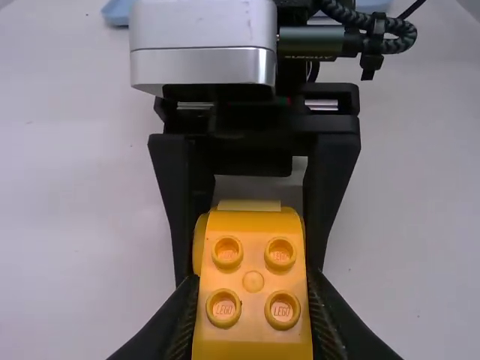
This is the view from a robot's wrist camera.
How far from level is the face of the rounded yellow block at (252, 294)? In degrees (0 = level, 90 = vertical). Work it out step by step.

Normal (right, down, forward): (-0.06, -0.58, -0.82)
Up: (-0.08, -0.64, -0.76)
Result: 5 degrees

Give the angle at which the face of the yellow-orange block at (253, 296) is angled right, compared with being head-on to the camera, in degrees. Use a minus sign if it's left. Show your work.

Normal (right, down, forward): (-0.06, -0.57, -0.82)
Result: -2

